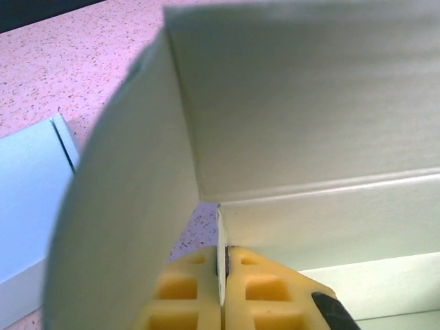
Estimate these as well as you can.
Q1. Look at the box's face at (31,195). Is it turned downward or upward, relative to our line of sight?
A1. up

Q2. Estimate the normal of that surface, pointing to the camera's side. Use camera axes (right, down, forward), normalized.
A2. [-0.02, -0.54, -0.84]

